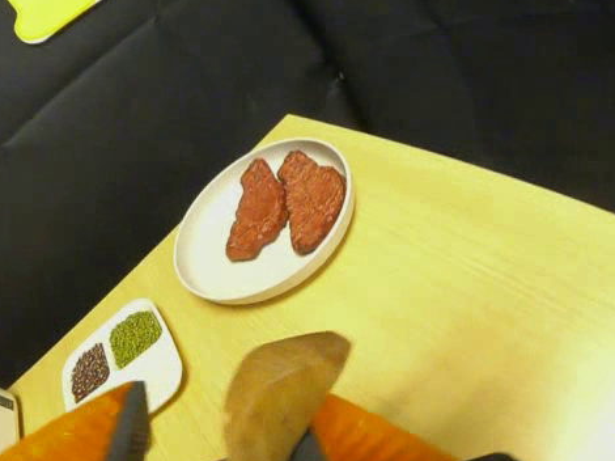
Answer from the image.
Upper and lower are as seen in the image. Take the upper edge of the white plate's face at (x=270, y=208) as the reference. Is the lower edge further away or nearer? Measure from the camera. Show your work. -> Normal (right, down, forward): (-0.53, -0.47, -0.70)
Result: nearer
